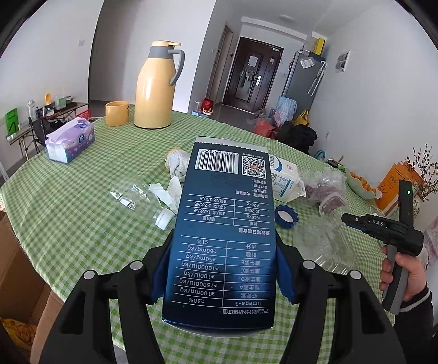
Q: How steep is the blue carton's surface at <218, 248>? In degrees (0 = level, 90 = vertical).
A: 20°
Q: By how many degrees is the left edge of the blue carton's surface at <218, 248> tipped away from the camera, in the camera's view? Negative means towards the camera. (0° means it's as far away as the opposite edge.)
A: -5
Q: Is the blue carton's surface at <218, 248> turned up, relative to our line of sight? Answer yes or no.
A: yes
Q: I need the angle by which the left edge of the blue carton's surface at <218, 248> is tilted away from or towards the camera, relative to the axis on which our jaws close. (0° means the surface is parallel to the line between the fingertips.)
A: towards by 6°
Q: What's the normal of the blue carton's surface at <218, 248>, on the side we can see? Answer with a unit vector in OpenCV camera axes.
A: x=0.10, y=-0.55, z=-0.83
